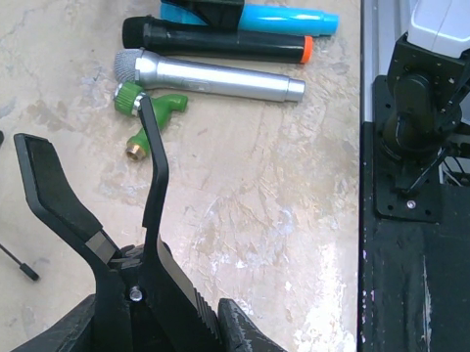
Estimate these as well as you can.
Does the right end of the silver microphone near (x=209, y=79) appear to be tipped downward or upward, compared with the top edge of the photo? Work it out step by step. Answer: Ends: right (x=303, y=93); left (x=114, y=65)
Result: Down
